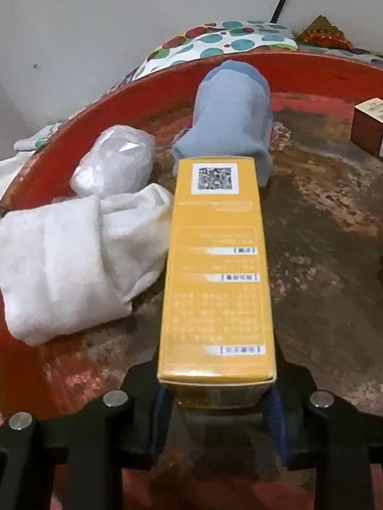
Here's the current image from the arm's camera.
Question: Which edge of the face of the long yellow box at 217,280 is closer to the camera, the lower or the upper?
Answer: Lower

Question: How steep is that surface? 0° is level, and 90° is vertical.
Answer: 4 degrees

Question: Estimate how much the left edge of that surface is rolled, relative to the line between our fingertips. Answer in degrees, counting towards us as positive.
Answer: -4

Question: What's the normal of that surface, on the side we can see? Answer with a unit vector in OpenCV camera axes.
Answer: [-0.13, -0.55, -0.82]

